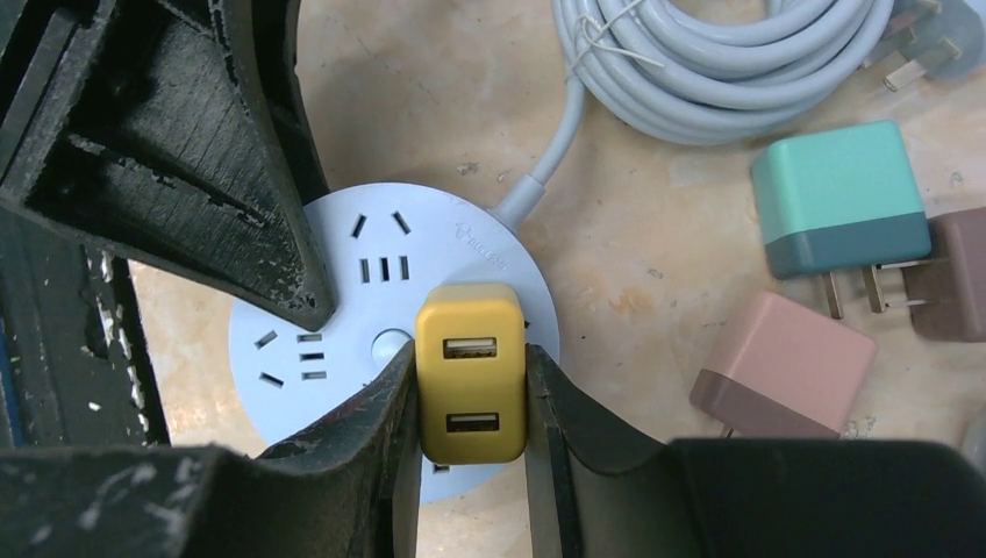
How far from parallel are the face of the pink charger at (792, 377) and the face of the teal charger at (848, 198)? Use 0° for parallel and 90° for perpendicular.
5°
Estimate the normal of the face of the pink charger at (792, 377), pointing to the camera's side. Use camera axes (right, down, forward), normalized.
[-0.13, -0.19, -0.97]
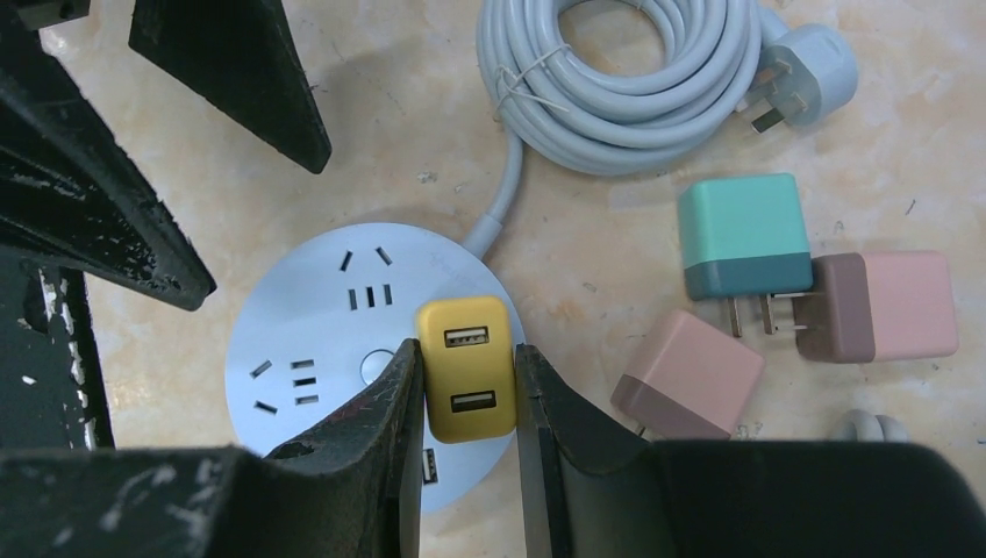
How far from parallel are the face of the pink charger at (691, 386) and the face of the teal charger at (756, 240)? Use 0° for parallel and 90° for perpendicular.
5°
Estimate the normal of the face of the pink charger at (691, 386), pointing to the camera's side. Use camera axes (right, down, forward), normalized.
[-0.01, -0.18, -0.98]
